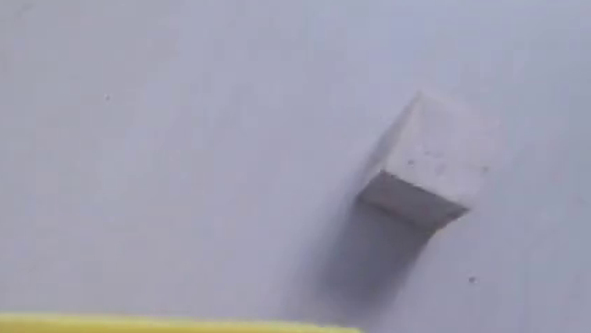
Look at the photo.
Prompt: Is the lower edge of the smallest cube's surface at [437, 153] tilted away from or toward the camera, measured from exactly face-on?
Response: Toward the camera

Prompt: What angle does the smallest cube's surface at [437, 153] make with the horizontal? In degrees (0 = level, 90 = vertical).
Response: 3°

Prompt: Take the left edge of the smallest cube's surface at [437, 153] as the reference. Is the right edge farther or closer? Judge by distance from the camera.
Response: Farther

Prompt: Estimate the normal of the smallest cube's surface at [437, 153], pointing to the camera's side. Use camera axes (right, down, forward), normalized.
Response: (0.18, -0.35, -0.92)

